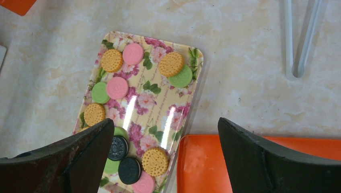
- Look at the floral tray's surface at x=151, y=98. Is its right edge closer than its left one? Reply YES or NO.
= YES
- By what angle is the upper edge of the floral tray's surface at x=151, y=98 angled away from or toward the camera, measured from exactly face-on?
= 6° away.
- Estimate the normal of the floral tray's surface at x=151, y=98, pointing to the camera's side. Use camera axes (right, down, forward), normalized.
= x=-0.26, y=-0.11, z=-0.96
